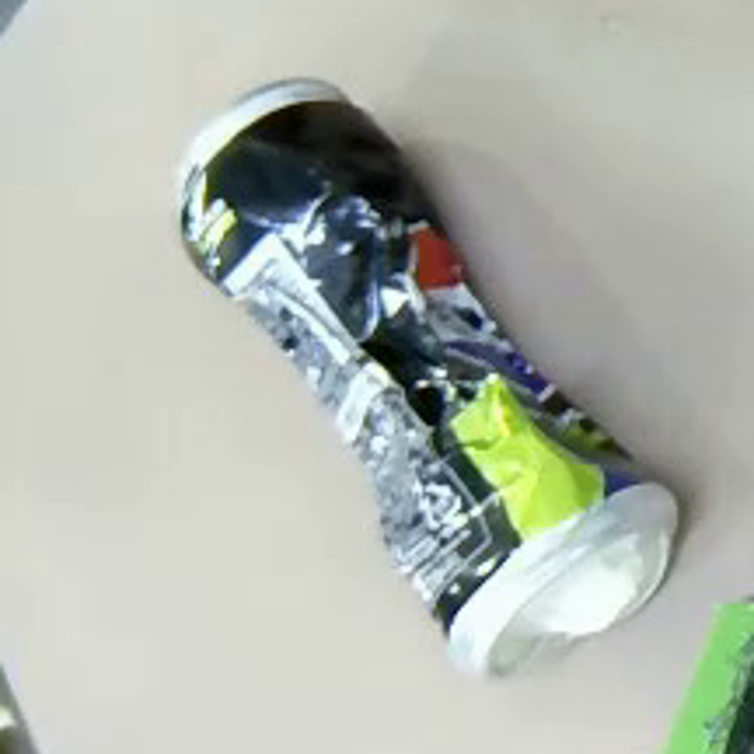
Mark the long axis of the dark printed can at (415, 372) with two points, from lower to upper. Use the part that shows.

(602, 635) and (250, 95)

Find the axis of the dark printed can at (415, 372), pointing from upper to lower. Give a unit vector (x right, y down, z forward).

x=0.49, y=0.75, z=-0.45

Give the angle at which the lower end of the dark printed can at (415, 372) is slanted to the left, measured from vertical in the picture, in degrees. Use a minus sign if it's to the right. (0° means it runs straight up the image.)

-33

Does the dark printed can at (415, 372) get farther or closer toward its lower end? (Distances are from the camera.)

Closer.

